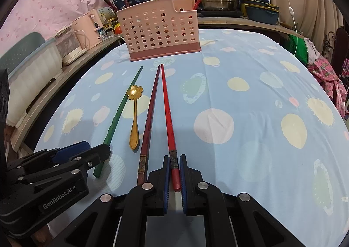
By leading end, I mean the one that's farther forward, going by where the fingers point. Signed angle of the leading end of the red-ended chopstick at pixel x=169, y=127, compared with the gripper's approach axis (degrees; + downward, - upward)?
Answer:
-35
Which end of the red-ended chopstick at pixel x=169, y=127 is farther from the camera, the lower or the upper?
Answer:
Upper.
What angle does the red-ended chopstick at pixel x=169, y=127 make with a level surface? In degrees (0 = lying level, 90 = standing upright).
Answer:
1°.
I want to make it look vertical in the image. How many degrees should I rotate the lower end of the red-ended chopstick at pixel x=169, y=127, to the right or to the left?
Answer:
Turn it left by 7°.
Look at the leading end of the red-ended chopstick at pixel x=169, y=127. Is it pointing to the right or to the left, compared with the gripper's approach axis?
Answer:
Left.
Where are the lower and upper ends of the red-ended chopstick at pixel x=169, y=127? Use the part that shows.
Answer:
x=178, y=191 and x=162, y=63
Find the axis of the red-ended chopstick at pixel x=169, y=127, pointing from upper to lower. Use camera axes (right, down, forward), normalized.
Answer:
(0.12, 0.74, -0.66)
